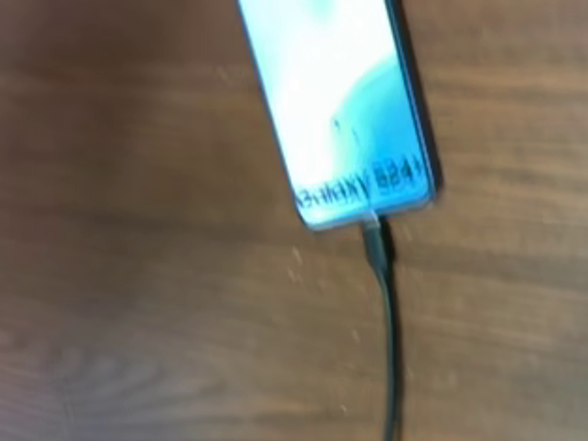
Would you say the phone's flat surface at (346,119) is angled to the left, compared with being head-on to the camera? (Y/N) Y
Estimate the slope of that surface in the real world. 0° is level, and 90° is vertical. 1°
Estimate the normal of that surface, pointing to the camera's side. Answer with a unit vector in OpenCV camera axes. (-0.70, 0.12, -0.71)
